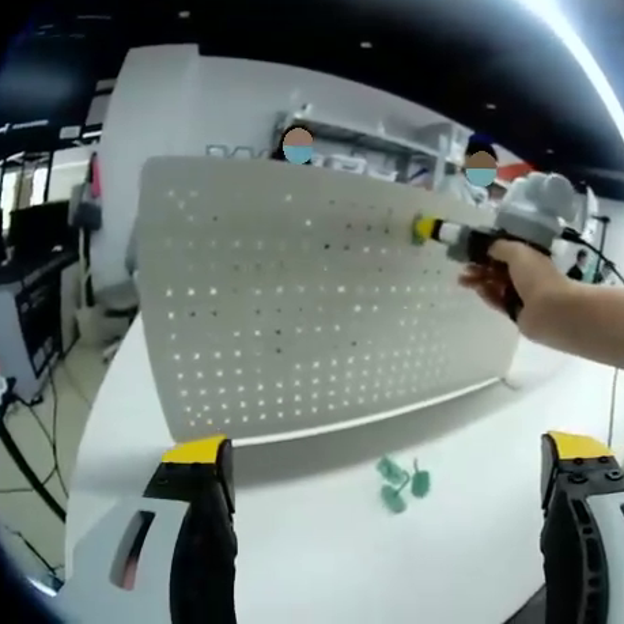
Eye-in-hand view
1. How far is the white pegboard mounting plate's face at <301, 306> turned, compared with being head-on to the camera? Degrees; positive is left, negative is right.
-17
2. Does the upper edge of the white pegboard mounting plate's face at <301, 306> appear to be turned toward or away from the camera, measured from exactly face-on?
Toward the camera
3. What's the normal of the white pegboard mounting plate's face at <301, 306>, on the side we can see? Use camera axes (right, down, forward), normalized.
[0.30, 0.36, -0.88]
